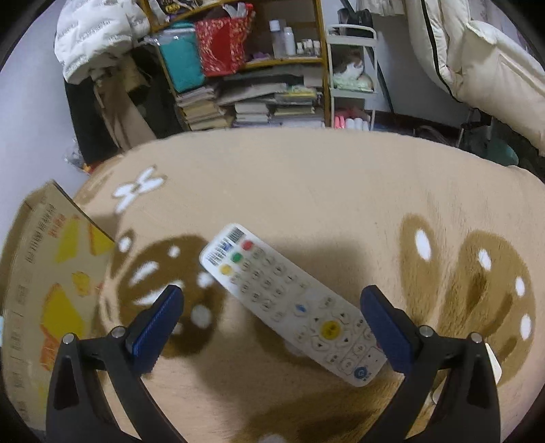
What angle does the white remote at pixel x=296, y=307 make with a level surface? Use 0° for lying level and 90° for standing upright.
7°
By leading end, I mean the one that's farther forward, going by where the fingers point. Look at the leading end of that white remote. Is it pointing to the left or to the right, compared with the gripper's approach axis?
left
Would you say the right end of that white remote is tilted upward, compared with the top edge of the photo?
no
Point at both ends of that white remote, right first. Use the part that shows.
x=379, y=371 and x=216, y=234
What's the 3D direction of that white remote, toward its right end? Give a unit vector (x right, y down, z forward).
(0.73, 0.56, -0.38)
